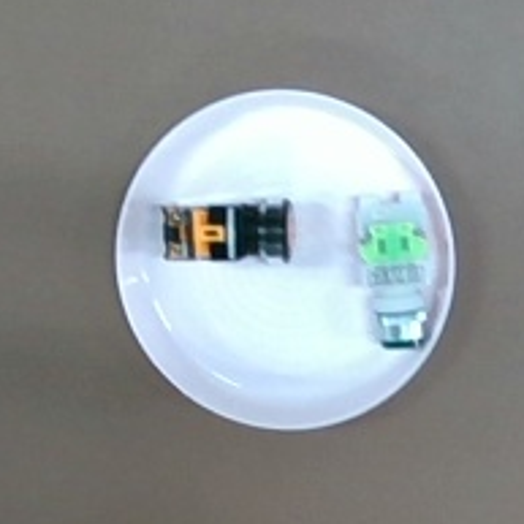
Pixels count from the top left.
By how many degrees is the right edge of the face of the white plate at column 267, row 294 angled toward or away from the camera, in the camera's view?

Toward the camera by 8 degrees.

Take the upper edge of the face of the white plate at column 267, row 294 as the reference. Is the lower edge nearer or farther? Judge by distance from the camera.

Farther.

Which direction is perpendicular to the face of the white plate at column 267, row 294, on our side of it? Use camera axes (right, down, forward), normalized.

[-0.14, 0.14, -0.98]

